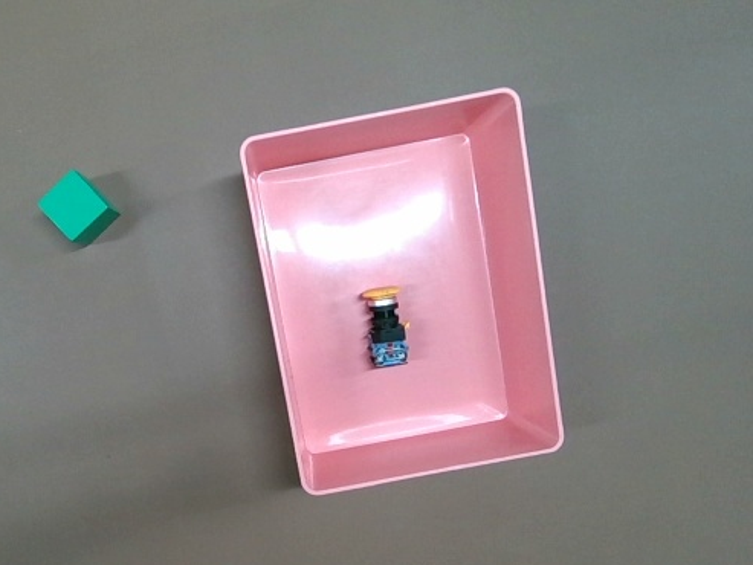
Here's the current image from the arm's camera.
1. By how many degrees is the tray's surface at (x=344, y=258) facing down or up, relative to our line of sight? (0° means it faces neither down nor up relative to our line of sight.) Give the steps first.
Normal (right, down, forward): (0.17, 0.00, -0.99)
Result: Up by 2°
